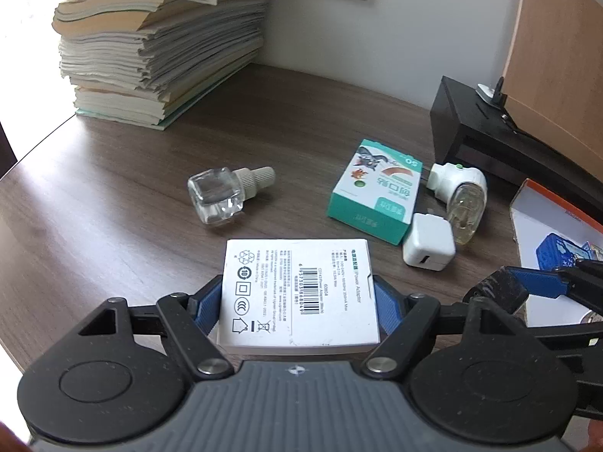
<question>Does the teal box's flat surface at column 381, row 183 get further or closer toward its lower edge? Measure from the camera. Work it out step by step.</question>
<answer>Normal (right, down, forward): x=0.12, y=-0.62, z=-0.78
Result: closer</answer>
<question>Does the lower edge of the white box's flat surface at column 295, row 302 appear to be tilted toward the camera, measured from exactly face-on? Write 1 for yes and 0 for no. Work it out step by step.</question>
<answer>Normal (right, down, forward): x=0.02, y=-0.55, z=-0.83
Result: 1</answer>
